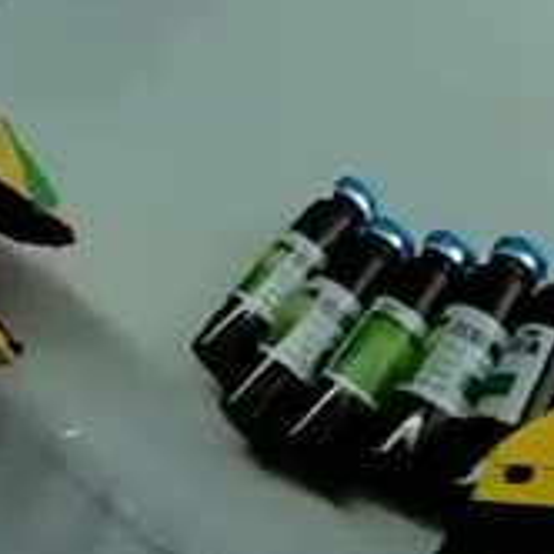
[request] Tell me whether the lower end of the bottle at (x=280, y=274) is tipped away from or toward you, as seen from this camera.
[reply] Toward.
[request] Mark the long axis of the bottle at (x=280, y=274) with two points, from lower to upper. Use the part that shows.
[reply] (x=204, y=368) and (x=362, y=182)
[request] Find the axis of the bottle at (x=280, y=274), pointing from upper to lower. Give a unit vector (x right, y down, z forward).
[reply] x=-0.64, y=0.69, z=-0.34
